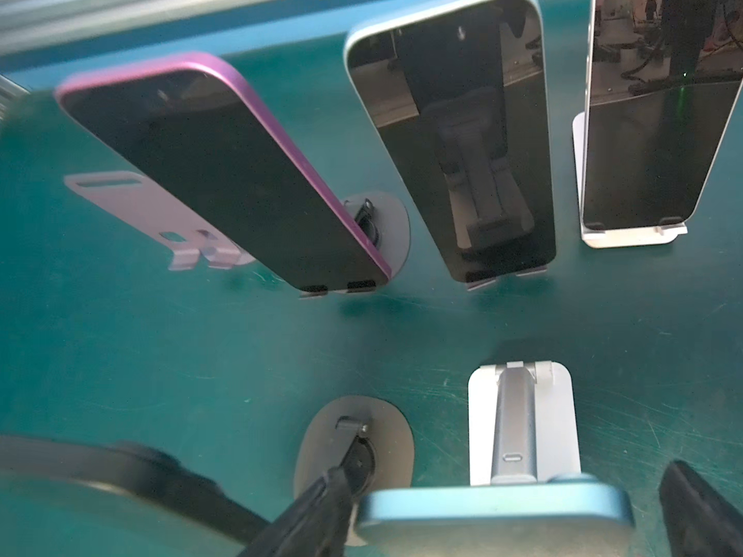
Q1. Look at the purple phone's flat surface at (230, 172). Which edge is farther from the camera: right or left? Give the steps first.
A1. Normal (right, down, forward): [-0.16, 0.86, -0.49]
Result: left

